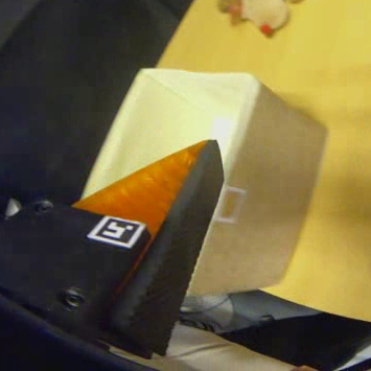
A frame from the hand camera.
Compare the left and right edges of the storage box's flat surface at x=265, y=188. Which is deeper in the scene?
the right edge
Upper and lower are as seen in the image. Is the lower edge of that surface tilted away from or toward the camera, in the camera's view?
away from the camera
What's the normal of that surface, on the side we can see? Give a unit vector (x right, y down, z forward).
x=0.66, y=0.28, z=-0.69
